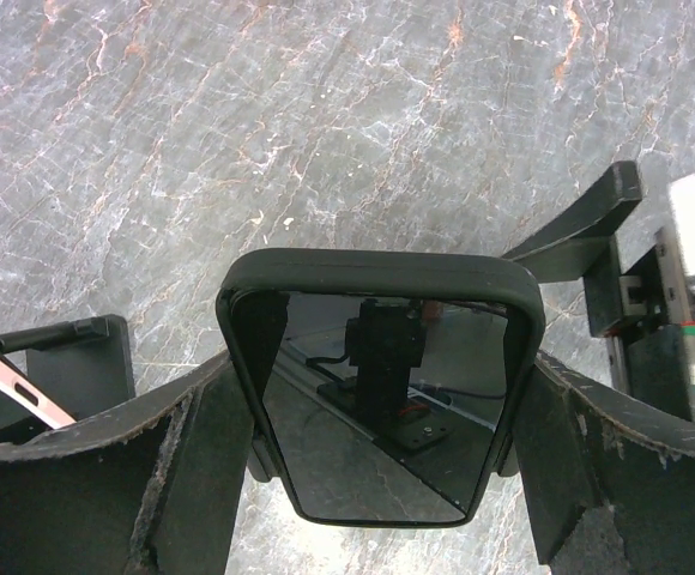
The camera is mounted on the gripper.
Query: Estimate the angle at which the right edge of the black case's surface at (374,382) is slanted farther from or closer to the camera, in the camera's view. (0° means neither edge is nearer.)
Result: 5° closer
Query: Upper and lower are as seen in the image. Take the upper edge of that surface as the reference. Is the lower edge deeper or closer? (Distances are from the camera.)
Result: Deeper
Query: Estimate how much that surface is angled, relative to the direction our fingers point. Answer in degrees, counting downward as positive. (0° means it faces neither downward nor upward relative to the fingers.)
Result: -11
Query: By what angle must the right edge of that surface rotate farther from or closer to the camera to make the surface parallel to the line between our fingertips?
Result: Turn it 2° farther from the camera
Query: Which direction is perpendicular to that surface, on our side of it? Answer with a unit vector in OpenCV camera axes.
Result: [-0.10, 0.63, -0.77]
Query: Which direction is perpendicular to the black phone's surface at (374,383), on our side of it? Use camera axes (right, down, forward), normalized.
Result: [-0.10, 0.63, -0.77]
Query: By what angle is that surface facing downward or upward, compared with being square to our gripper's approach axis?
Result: 11° up
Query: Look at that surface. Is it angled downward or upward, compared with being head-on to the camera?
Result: Down
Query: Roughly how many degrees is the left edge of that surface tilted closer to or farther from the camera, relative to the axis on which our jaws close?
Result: 2° farther
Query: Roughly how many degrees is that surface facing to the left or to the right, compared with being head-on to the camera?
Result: 5° left
